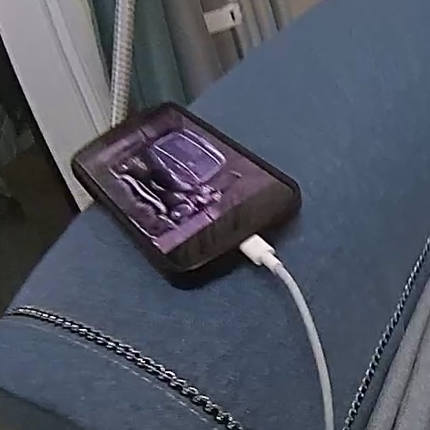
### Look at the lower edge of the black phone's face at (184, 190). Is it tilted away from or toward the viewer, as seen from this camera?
Toward

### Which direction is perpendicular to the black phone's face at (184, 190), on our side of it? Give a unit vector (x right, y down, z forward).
[-0.23, -0.77, -0.60]

